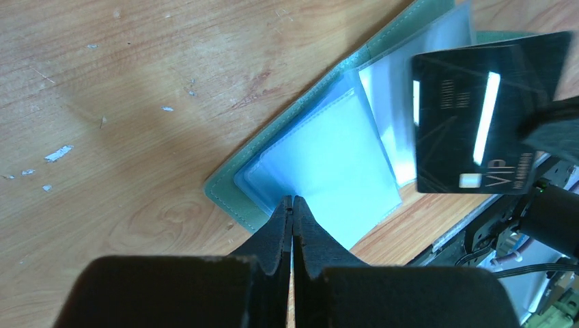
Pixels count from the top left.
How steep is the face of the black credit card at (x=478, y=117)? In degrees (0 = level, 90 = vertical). 49 degrees
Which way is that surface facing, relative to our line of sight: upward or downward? Down
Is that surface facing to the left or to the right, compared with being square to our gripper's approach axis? Left
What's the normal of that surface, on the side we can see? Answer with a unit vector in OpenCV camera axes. [-0.32, 0.59, -0.75]
